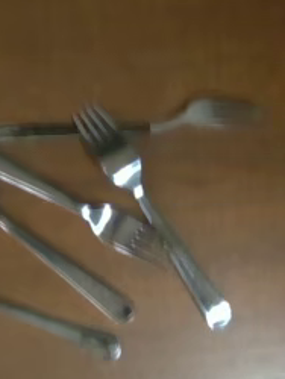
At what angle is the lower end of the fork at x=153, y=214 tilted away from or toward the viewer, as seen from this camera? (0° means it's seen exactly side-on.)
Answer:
Away by 8 degrees
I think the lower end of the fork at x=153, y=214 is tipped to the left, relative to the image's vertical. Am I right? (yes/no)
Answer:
No
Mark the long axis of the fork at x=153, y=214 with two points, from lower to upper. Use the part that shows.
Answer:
x=226, y=325 and x=84, y=109
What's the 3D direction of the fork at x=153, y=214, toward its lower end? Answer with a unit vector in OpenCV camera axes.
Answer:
[0.55, 0.84, 0.07]
